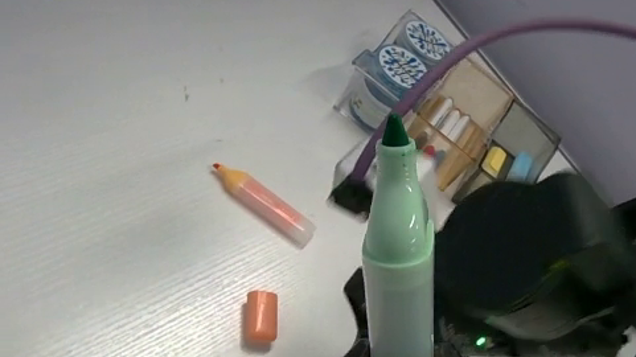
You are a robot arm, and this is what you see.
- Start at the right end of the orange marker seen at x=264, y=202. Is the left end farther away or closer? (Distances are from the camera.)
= farther away
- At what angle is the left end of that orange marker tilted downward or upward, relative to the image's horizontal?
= up by 37 degrees
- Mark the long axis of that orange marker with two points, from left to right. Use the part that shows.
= x=213, y=164 and x=311, y=238
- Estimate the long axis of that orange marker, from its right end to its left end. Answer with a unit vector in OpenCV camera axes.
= [-0.79, -0.61, 0.10]
